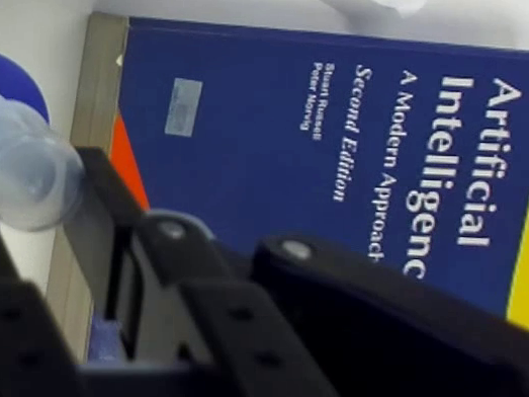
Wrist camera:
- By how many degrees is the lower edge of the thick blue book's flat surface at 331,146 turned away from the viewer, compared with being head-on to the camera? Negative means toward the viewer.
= 15
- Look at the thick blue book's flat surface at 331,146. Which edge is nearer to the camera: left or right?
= left
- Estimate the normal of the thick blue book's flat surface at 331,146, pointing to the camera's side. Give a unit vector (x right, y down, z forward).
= x=0.53, y=0.27, z=-0.81
